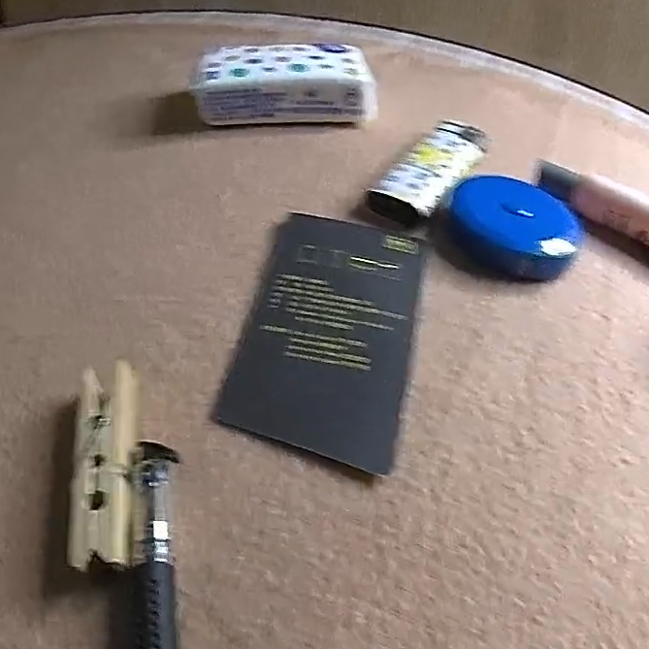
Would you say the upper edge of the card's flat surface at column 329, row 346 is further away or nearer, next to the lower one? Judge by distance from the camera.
further away
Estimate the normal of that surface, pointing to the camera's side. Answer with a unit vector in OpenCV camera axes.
(0.02, -0.69, -0.72)
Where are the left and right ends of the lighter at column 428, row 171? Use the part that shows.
column 380, row 218 and column 477, row 126
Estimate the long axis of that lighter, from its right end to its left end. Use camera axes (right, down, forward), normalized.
(-0.54, 0.61, -0.58)
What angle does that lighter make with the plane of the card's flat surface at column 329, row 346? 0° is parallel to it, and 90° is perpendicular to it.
1°
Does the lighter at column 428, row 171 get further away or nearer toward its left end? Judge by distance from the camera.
nearer
